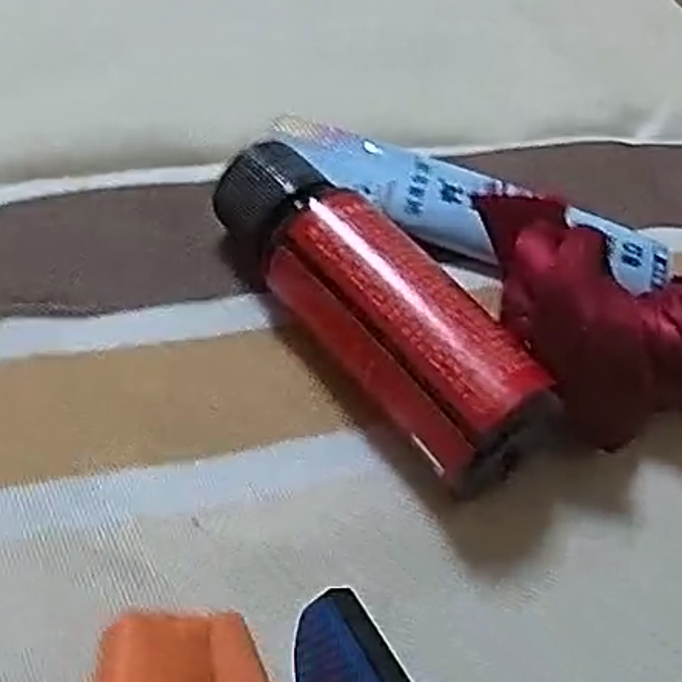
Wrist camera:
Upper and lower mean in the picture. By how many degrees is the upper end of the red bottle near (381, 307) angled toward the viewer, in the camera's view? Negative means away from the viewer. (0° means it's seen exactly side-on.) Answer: -27
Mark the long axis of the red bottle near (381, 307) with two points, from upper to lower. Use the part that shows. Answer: (233, 160) and (520, 460)
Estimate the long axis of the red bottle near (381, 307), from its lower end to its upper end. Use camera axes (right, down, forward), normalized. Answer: (-0.61, -0.66, 0.43)
